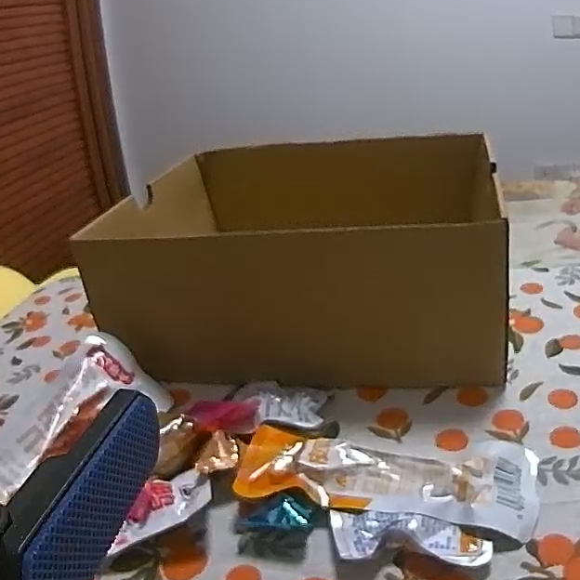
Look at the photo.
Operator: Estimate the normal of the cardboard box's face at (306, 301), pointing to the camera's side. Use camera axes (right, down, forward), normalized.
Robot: [-0.24, 0.51, -0.82]
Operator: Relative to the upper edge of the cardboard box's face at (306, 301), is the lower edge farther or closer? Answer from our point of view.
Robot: farther
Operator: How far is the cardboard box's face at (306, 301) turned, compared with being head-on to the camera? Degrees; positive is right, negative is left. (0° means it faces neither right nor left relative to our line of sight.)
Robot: -15
